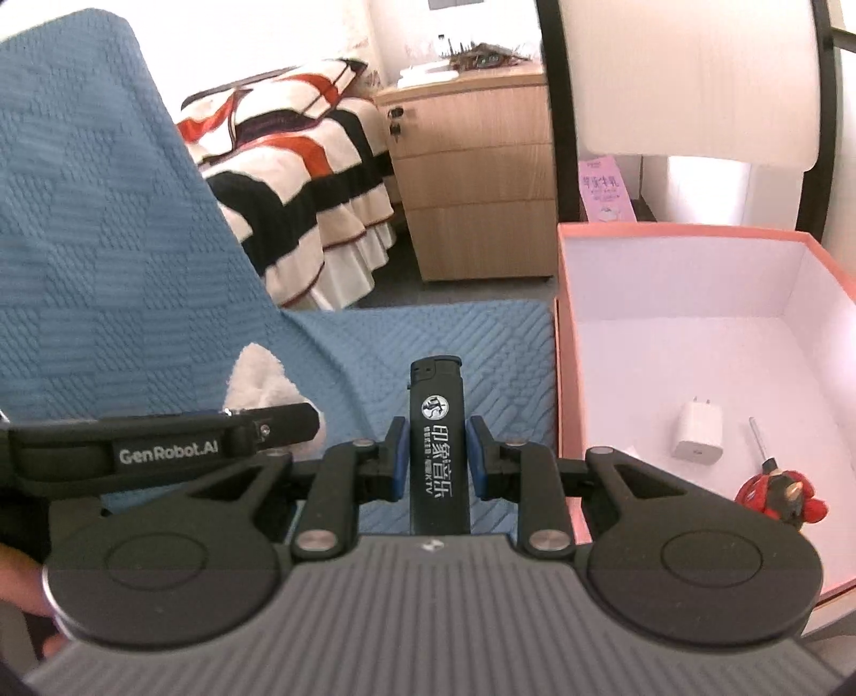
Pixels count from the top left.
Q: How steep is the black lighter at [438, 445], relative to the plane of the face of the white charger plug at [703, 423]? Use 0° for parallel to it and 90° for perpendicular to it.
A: 6 deg
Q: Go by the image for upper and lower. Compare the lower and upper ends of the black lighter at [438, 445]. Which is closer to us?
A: lower
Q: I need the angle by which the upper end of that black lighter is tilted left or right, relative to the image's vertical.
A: left by 2 deg
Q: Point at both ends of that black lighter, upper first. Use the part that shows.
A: [435, 355] and [440, 535]
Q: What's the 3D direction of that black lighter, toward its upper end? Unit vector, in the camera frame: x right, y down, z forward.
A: [-0.01, -0.74, 0.67]
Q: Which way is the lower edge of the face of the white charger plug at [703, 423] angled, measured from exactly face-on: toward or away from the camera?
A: toward
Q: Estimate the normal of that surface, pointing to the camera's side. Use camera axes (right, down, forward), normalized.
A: [-0.16, -0.73, -0.66]
